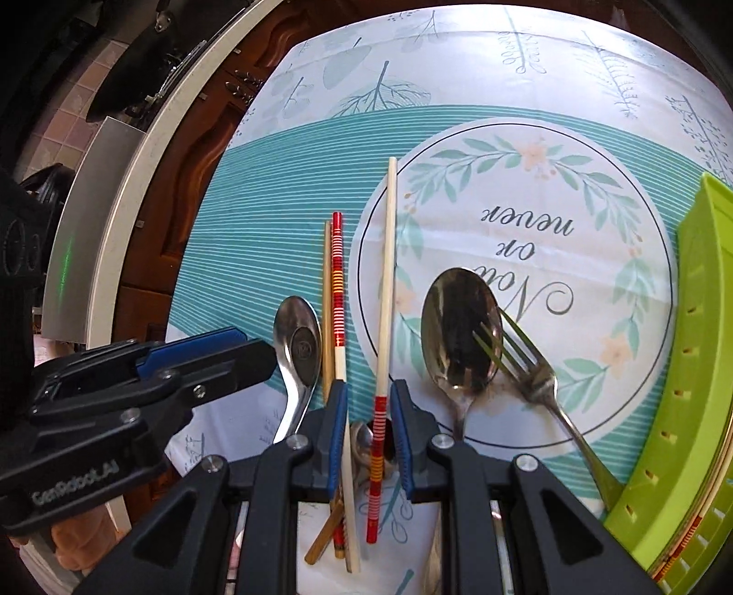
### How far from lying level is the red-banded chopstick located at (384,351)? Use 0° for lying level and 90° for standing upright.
6 deg

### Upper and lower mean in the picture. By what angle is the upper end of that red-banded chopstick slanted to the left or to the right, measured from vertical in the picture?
Right by 3 deg

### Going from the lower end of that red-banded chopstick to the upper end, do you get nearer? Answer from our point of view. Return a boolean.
False

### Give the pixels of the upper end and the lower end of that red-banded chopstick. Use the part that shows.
(392,157) and (369,543)

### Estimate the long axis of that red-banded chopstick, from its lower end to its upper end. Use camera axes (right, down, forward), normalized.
(0.07, -0.96, 0.28)

